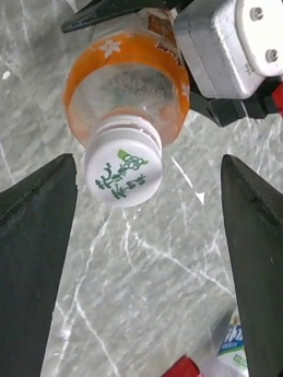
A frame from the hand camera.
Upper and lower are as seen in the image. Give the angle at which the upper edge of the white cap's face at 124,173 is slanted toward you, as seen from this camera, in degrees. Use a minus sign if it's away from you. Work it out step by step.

Normal (right, down, forward): [0.07, 0.56, -0.82]
Result: 32

